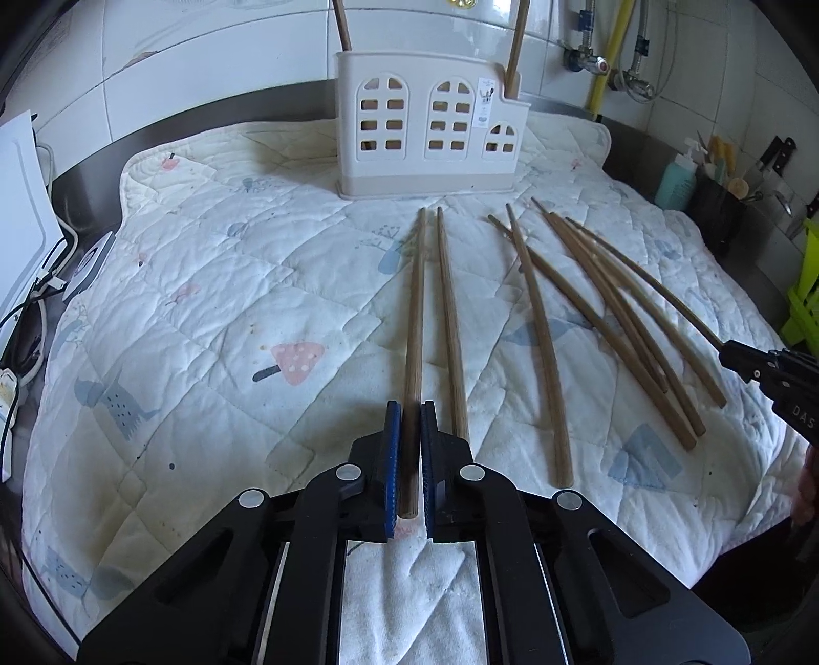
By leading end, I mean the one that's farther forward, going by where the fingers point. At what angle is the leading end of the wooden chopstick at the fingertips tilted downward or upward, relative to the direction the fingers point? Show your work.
Ends: upper (421, 208); lower (406, 518)
Axis, lower to upper (right, down, forward): x=0.05, y=-0.74, z=0.67
Fingers: x=0.00, y=-0.27, z=0.96
Result: Up by 32°.
